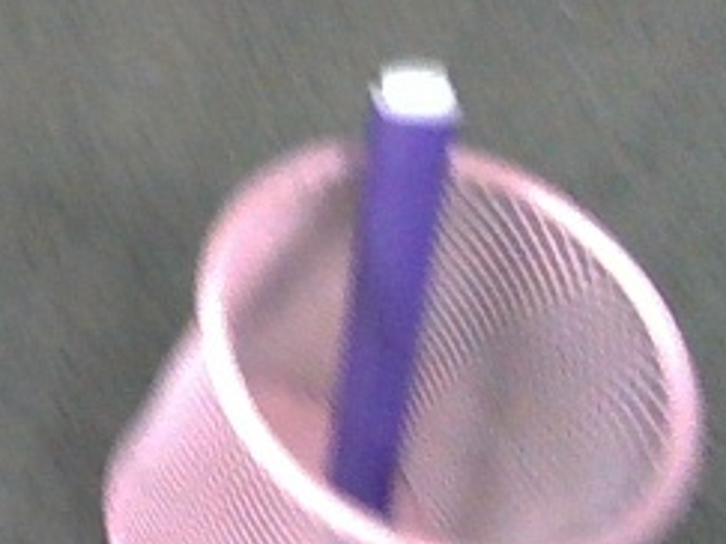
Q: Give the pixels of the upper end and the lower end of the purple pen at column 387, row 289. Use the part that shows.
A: column 419, row 61 and column 356, row 509
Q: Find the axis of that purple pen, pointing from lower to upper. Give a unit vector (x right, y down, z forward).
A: x=0.09, y=-0.90, z=-0.42
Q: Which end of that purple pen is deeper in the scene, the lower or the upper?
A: The lower end.
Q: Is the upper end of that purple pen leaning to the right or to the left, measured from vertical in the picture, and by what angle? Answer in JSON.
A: {"direction": "right", "degrees": 8}
